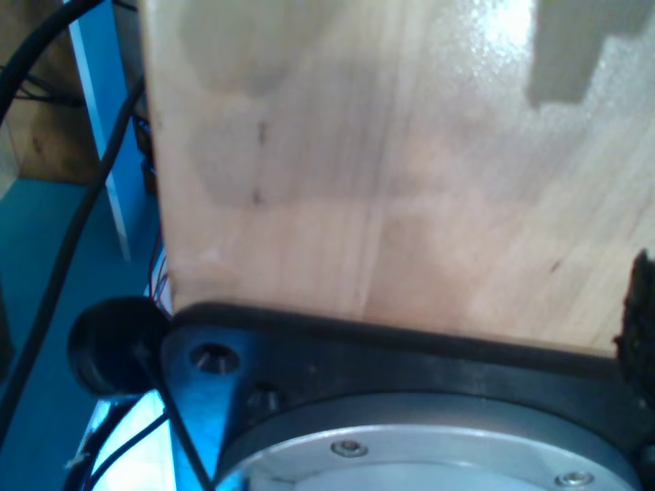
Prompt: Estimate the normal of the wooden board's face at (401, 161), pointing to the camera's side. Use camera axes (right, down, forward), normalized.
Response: [-0.08, 0.68, -0.73]

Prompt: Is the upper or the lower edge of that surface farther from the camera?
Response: lower

